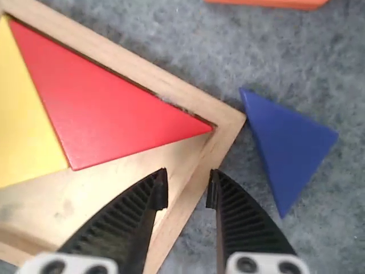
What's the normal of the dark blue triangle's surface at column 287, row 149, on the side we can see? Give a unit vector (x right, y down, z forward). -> [-0.04, 0.26, -0.97]
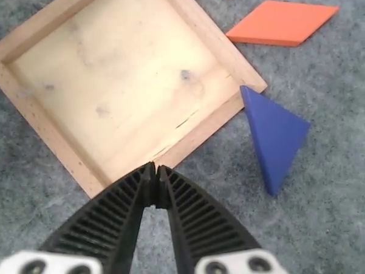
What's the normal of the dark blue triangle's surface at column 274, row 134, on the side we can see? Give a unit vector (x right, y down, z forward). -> [0.06, -0.03, -1.00]
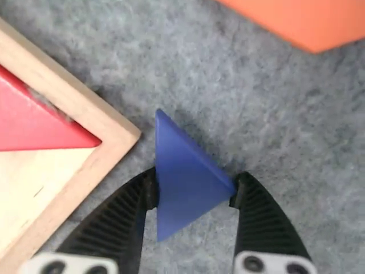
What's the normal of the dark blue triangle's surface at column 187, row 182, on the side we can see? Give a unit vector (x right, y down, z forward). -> [-0.06, 0.46, -0.89]
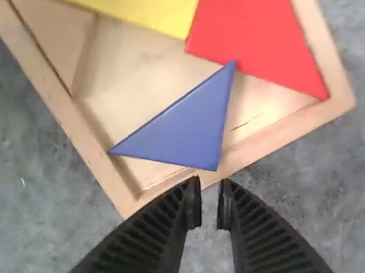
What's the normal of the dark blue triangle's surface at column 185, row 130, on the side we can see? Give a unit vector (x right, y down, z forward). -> [0.04, 0.21, -0.98]
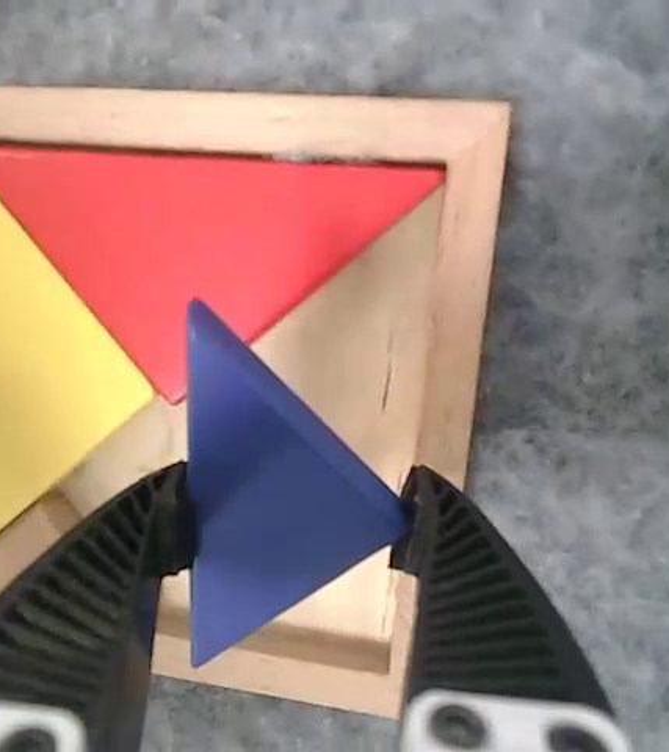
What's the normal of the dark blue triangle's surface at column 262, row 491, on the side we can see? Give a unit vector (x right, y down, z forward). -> [-0.11, 0.45, -0.89]
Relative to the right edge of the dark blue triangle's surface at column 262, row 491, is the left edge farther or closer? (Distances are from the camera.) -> farther
